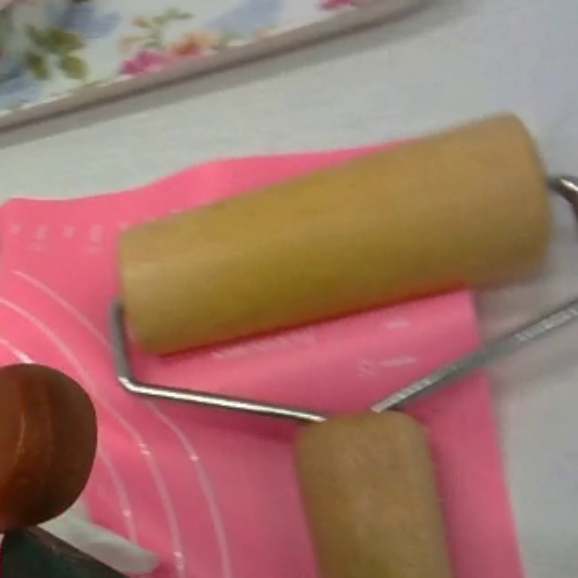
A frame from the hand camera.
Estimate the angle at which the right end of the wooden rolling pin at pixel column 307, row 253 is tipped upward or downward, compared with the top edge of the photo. 17° up.
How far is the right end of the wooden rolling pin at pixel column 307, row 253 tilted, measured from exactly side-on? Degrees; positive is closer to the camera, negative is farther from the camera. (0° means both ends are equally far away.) 1
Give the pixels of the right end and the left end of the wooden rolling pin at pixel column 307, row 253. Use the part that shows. column 548, row 182 and column 123, row 308
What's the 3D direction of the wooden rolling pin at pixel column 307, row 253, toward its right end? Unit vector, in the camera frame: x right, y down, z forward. x=0.96, y=-0.27, z=-0.03
